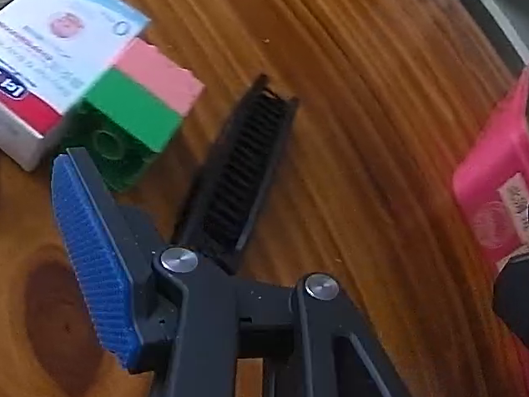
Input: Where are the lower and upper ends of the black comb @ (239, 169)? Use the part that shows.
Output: (195, 256) and (276, 79)
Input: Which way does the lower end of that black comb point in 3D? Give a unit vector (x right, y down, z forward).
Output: x=-0.29, y=0.71, z=-0.64
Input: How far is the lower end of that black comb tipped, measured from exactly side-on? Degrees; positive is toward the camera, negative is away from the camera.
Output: 43
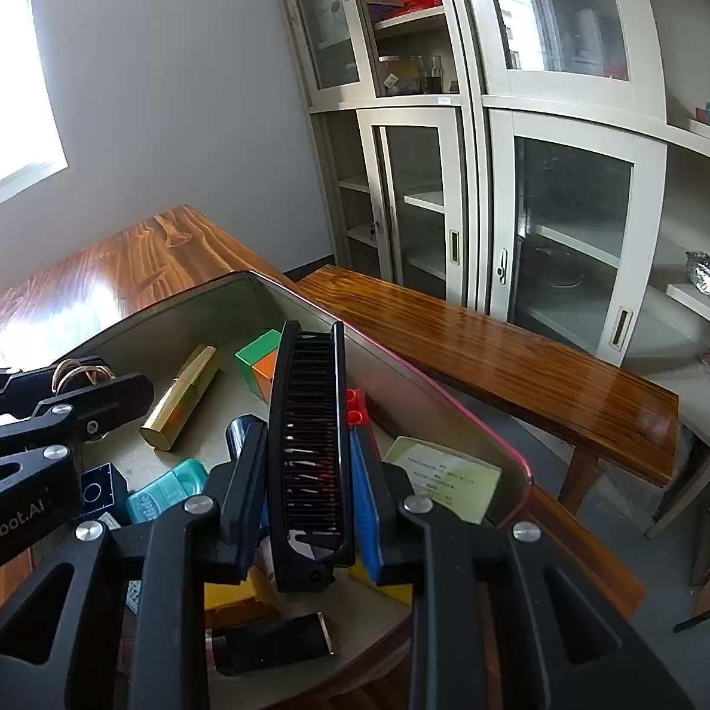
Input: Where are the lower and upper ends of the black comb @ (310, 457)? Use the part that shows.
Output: (313, 591) and (307, 321)
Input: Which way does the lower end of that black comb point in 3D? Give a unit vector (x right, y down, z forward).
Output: x=0.10, y=0.77, z=-0.63
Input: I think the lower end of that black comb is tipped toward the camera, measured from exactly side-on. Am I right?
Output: Yes.
